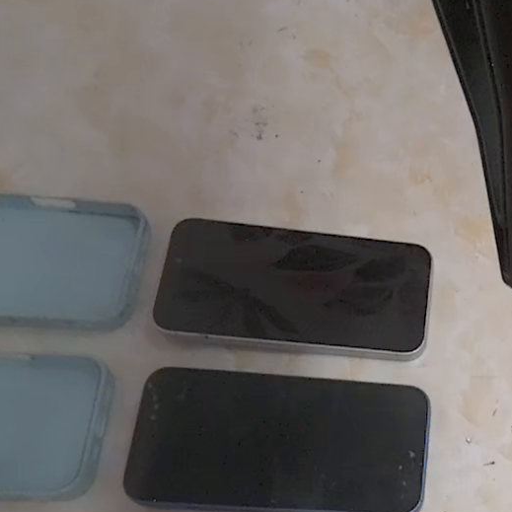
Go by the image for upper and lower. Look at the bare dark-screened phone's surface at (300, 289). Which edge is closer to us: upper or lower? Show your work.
Normal (right, down, forward): (-0.24, -0.60, -0.77)
Result: The lower edge

